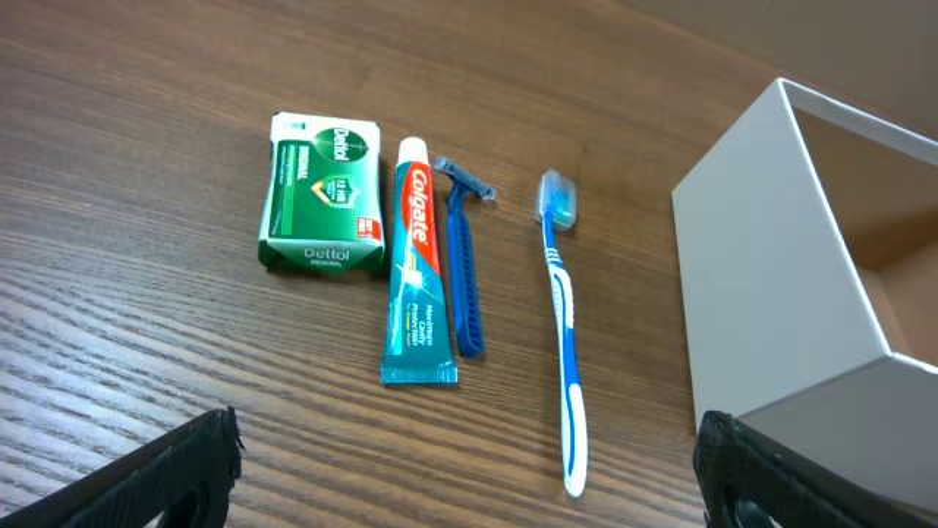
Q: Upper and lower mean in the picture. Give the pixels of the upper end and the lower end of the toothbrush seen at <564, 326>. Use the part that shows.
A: <548, 170> and <581, 496>
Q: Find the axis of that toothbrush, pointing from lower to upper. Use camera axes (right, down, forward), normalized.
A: [0.02, -0.81, 0.58]
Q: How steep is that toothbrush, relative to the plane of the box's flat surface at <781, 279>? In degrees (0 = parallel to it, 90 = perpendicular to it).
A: 9°
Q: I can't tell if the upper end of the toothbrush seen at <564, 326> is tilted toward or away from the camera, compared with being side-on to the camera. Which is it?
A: Away from the camera
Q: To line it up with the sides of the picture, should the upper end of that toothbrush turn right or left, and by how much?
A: Turn it right by 6°
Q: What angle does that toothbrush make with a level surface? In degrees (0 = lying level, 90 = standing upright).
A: 0°
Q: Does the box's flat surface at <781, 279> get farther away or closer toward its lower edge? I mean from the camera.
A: Closer
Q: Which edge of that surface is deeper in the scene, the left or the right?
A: The left edge
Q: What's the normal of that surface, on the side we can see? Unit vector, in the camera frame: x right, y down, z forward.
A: [-0.95, -0.29, -0.11]
